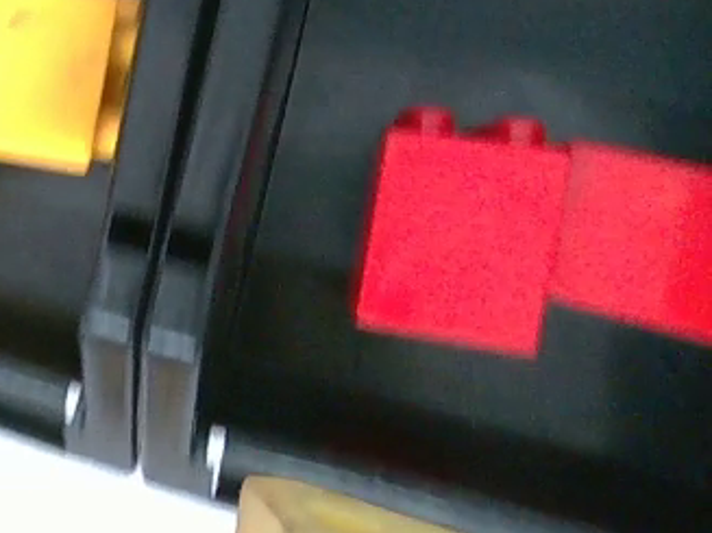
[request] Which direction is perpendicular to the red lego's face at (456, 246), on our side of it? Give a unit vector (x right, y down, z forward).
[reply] [0.07, 0.05, -1.00]
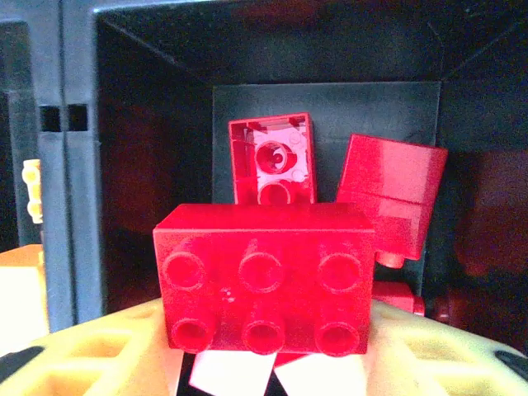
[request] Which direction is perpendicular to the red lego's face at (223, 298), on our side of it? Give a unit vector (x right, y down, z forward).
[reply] [-0.07, 0.27, -0.96]
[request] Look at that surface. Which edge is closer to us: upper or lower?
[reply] Upper
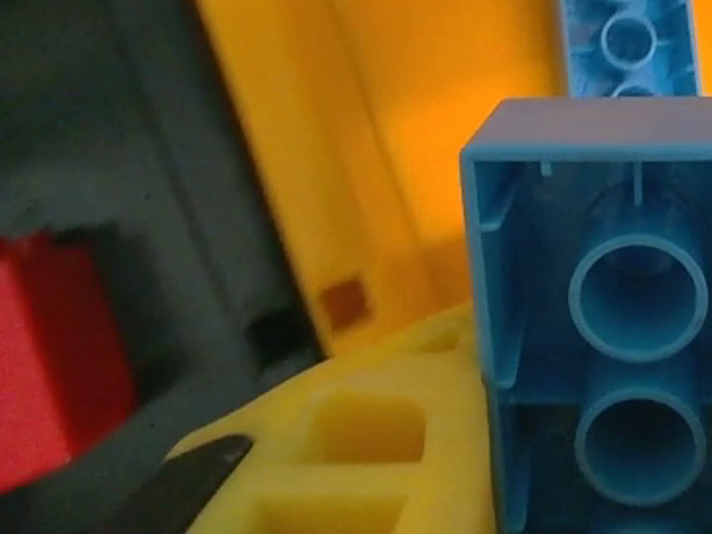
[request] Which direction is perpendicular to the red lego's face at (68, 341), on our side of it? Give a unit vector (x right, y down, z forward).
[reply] [0.93, -0.35, -0.15]
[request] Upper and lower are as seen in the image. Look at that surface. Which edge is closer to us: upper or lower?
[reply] Lower
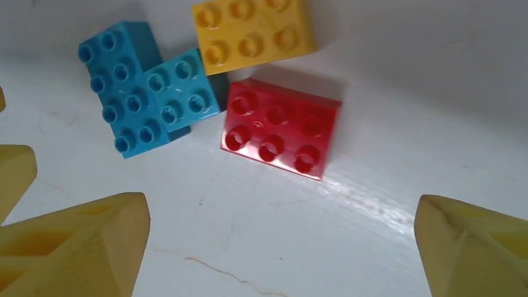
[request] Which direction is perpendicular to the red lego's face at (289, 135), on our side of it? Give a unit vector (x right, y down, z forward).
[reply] [-0.34, 0.26, -0.91]
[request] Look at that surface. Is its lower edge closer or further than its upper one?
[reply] Further
